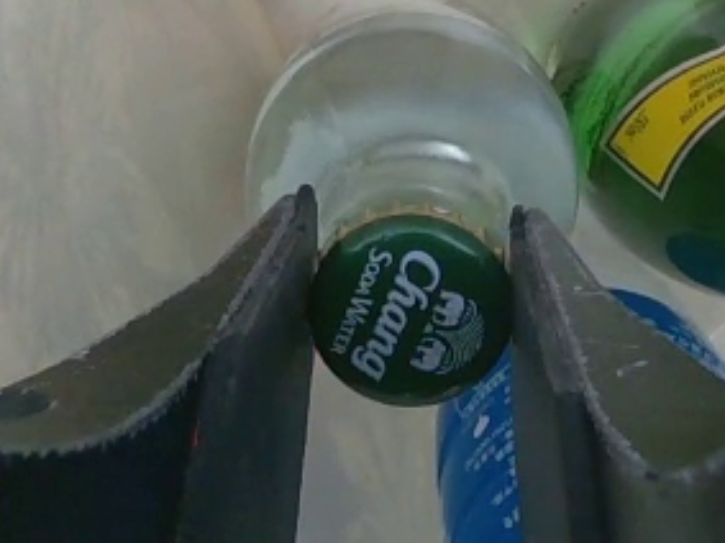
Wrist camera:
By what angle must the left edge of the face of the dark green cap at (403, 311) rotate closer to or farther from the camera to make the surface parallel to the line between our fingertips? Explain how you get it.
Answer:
Normal (right, down, forward): (-0.07, 0.35, -0.93)
Line between the fingertips: (0.99, 0.02, -0.10)
Result: turn it farther from the camera by 2°
